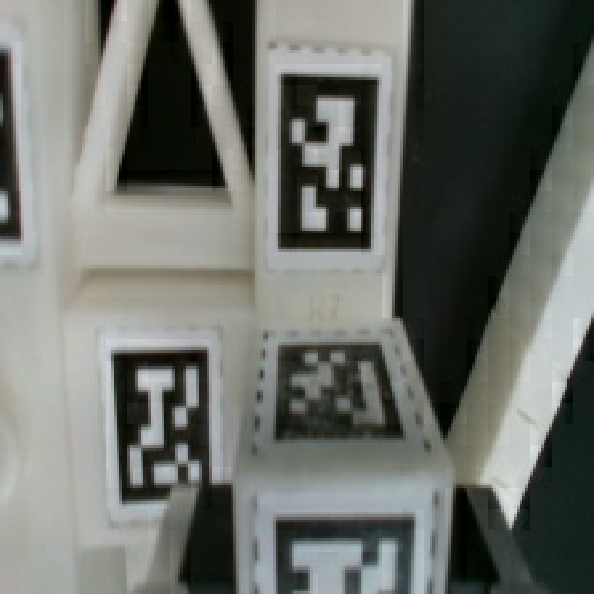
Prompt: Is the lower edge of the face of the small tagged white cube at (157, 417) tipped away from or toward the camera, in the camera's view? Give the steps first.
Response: Normal (right, down, forward): [0.09, 0.27, -0.96]
Result: away

